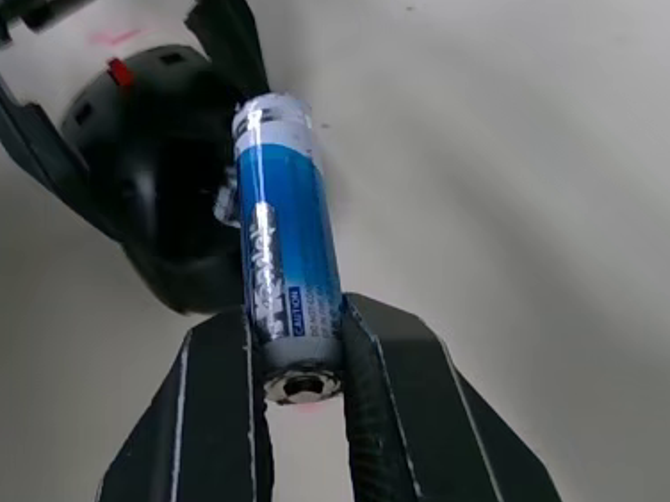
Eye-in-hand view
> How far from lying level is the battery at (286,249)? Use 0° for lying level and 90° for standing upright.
6 deg
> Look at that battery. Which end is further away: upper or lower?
upper
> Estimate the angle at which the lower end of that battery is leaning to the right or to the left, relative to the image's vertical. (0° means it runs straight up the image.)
6 deg right
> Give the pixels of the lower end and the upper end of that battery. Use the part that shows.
(303,402) and (269,94)
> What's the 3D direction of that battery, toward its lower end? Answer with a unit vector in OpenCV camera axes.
(0.13, 0.79, -0.60)
